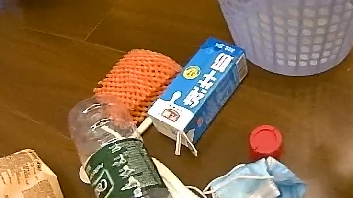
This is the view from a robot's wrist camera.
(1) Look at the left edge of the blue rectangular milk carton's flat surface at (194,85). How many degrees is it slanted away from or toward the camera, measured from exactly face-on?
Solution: away by 16°
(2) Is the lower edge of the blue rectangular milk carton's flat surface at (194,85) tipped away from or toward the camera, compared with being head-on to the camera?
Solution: toward
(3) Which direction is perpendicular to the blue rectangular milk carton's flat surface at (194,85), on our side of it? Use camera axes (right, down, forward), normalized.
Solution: (-0.26, -0.57, -0.78)
